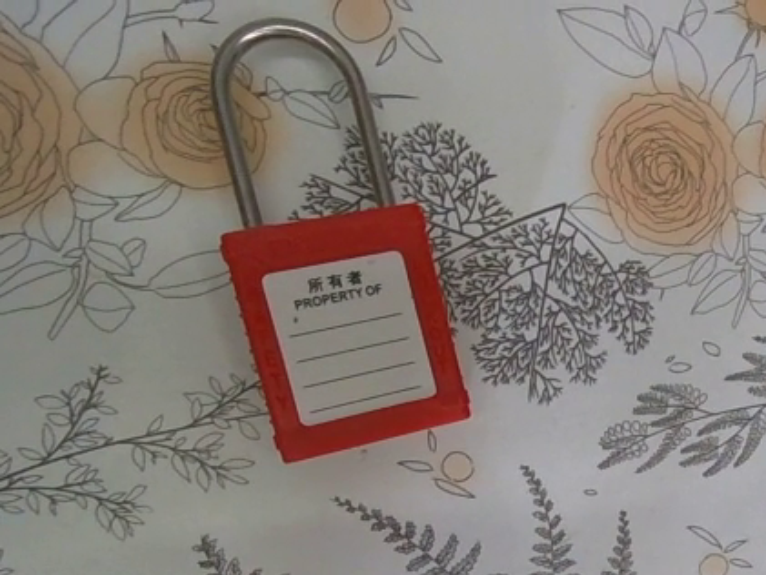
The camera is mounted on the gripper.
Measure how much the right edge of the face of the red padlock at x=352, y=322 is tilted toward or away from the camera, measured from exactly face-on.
0°
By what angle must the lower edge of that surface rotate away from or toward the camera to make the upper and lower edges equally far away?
Turn it 6° away from the camera
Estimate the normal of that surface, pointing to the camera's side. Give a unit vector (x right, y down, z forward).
[0.04, -0.15, -0.99]
